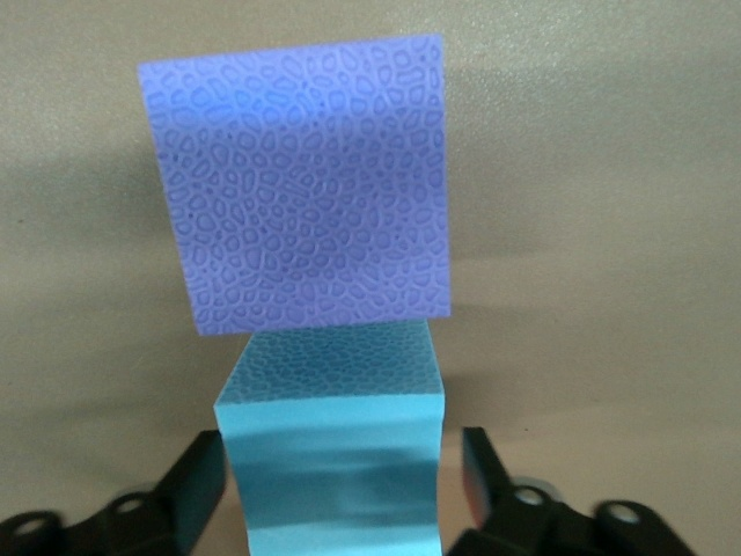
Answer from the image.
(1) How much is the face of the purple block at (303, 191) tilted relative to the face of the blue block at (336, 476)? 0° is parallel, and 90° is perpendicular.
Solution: 2 degrees.
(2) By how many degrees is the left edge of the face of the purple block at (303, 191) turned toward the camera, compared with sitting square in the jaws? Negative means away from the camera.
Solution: -2
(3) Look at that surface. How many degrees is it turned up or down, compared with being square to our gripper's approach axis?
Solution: 15 degrees down.
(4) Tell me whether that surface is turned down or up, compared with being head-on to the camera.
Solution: Down.
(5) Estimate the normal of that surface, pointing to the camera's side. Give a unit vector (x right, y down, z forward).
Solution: [-0.02, 0.36, -0.93]
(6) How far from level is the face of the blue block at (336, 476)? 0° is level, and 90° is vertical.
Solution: 1 degree.
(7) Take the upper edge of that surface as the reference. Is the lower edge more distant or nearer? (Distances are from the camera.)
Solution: More distant.
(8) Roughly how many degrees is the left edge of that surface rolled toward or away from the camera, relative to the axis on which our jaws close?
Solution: 1 degree away.
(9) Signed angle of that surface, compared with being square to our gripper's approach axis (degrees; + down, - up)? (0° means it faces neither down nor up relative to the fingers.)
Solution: 12
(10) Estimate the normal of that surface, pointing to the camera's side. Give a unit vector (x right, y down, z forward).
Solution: [-0.02, 0.32, -0.95]
